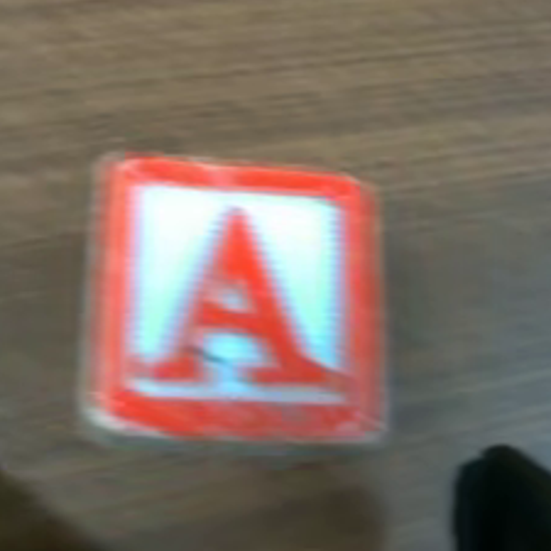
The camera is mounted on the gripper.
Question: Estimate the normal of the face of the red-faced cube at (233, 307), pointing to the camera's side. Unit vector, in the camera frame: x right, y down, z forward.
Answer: x=0.23, y=-0.25, z=-0.94

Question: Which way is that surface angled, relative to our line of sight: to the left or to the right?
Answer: Right.

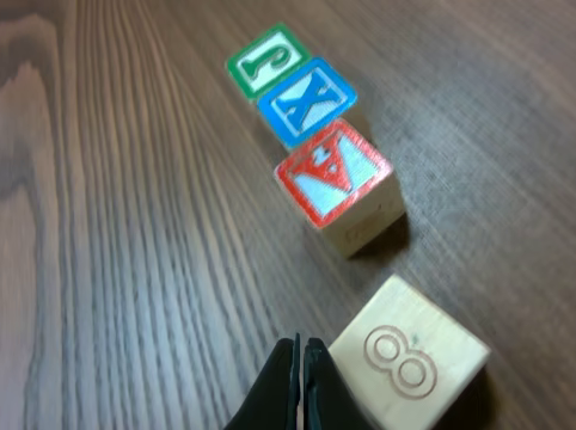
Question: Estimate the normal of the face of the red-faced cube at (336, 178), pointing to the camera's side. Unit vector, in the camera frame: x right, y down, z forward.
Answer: x=-0.38, y=-0.39, z=-0.84

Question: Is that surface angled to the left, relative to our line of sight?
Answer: Yes.

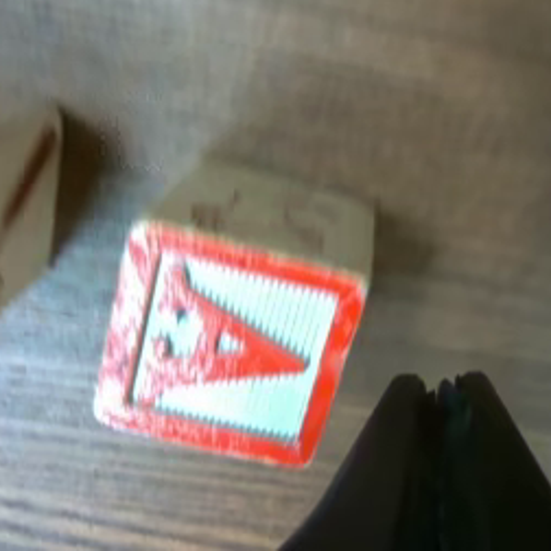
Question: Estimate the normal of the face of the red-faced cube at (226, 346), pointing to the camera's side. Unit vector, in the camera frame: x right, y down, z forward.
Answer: x=-0.18, y=0.40, z=-0.90

